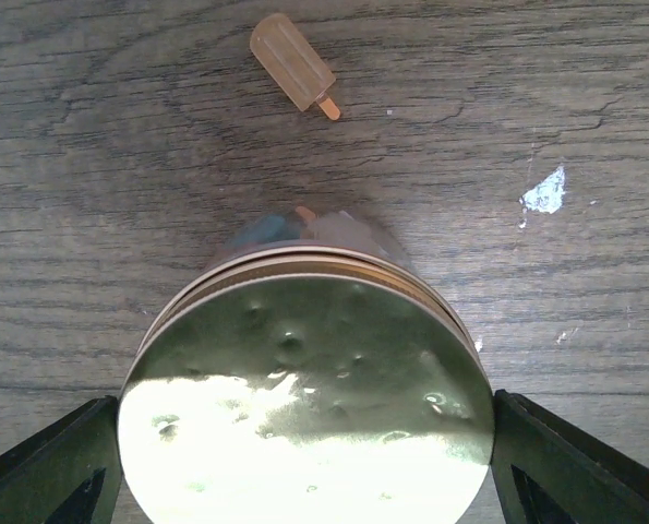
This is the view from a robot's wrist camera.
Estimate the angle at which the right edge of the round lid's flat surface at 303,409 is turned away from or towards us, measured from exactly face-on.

1° away

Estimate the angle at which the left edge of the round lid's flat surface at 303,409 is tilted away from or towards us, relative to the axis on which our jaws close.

1° towards

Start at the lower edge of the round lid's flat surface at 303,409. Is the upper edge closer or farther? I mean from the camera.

Closer

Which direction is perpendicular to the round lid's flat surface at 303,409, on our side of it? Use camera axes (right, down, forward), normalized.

(0.05, 0.25, -0.97)

